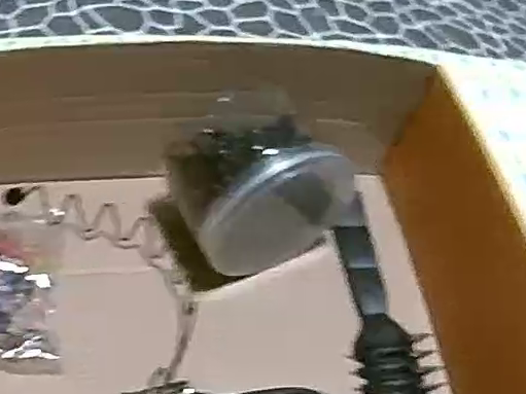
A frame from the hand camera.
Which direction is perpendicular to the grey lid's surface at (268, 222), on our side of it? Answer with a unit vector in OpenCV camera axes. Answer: [0.41, 0.72, -0.56]
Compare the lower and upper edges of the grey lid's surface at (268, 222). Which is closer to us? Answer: The upper edge
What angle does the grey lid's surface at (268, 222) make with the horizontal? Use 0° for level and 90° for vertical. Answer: 89°
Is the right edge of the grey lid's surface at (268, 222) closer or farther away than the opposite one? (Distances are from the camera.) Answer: Farther away
